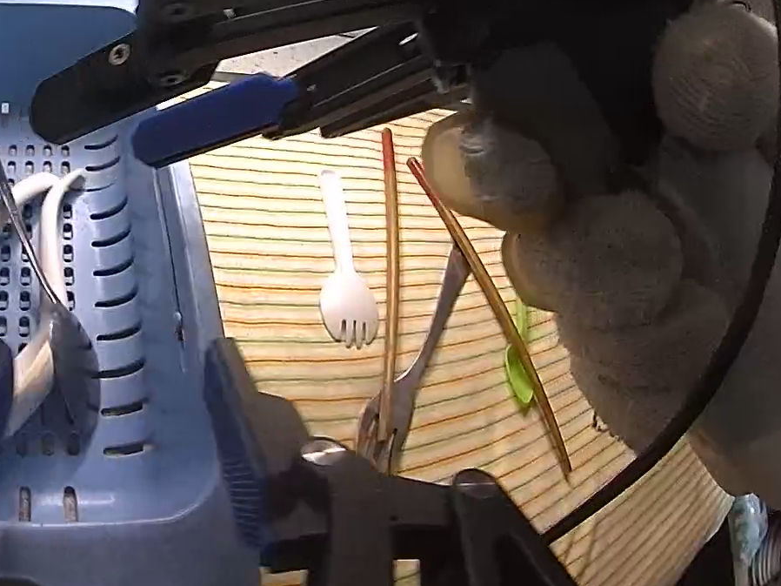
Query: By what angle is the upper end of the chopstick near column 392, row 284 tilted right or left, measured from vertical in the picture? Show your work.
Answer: Ends: upper column 386, row 127; lower column 382, row 441
Result: 1° right
